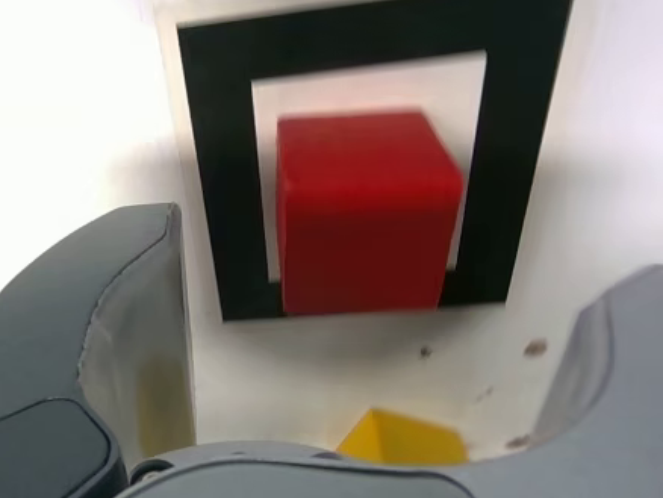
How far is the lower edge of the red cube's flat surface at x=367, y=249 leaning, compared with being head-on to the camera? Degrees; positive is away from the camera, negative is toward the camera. 38
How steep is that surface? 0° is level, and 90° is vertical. 2 deg
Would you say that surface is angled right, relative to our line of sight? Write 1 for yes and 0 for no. 1
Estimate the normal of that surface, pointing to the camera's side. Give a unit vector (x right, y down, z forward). (0.11, 0.61, -0.79)
